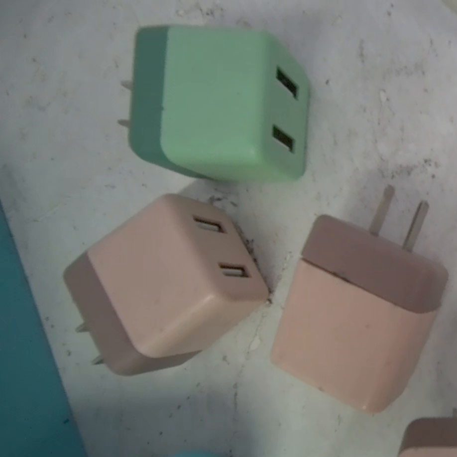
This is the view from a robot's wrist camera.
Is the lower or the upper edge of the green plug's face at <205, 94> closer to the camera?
lower
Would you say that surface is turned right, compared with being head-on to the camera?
no
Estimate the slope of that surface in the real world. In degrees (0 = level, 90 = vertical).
5°
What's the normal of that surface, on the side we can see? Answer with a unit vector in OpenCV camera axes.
[-0.62, -0.09, -0.78]
